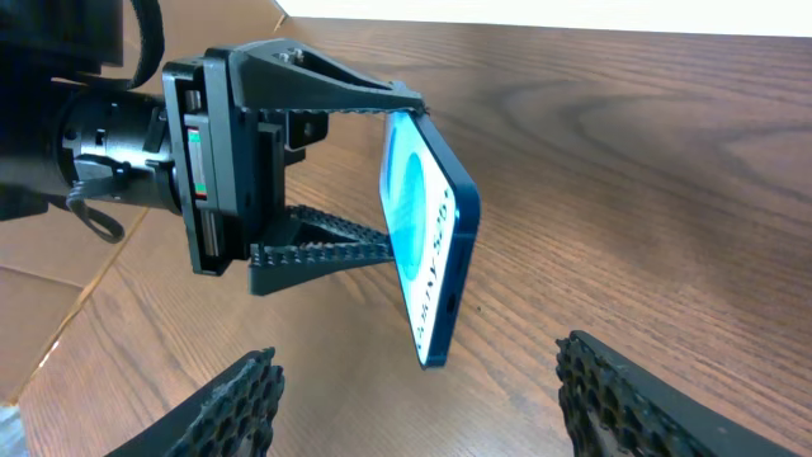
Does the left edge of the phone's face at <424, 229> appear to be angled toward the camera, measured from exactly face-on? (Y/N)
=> N
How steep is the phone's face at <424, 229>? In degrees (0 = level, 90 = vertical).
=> 51 degrees
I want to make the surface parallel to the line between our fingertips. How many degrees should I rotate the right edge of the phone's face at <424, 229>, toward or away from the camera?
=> turn it away from the camera by 78 degrees
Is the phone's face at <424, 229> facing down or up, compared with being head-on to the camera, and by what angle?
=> up by 5 degrees
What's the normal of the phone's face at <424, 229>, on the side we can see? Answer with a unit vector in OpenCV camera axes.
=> [-0.98, -0.02, -0.20]
